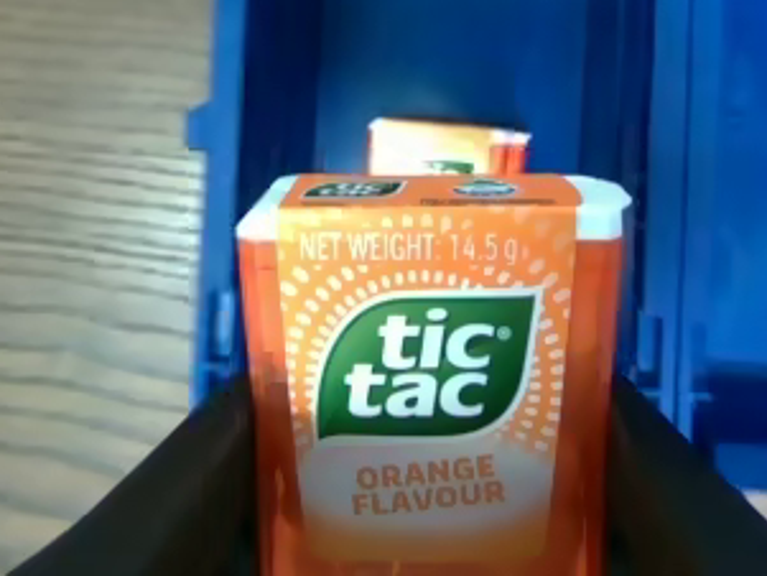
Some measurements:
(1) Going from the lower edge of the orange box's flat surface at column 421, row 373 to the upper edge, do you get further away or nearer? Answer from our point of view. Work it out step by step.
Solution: Normal (right, down, forward): x=-0.05, y=0.32, z=-0.95
Result: Nearer
